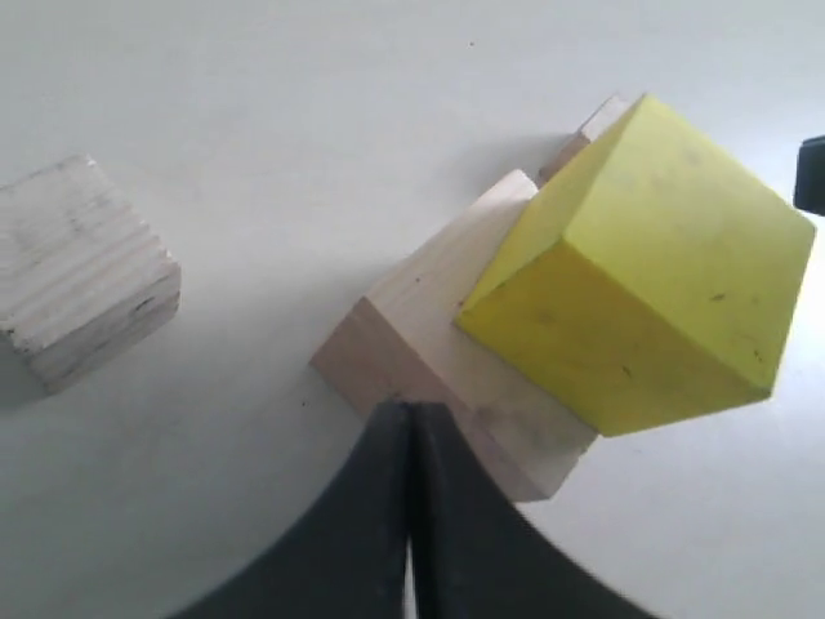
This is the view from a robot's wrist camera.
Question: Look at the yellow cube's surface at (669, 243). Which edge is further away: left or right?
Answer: the right edge

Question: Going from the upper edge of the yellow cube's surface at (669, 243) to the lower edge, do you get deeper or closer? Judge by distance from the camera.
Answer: closer

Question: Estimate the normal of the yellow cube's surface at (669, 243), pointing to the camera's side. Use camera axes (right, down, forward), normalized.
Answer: x=0.33, y=-0.34, z=-0.88

